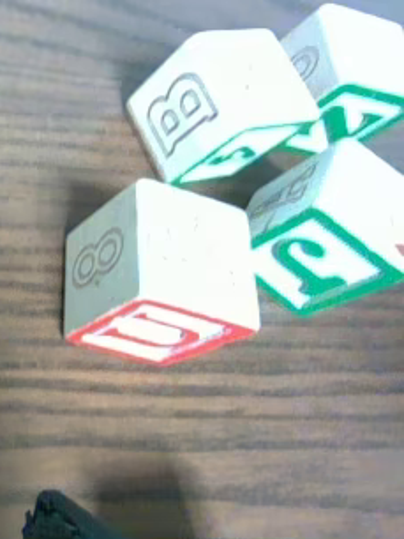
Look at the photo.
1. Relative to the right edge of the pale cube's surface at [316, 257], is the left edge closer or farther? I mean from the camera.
farther
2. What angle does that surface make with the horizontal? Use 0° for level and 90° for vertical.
89 degrees
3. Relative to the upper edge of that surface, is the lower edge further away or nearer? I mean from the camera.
further away
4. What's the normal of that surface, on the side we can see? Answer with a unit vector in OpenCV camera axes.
(-0.26, 0.65, -0.71)
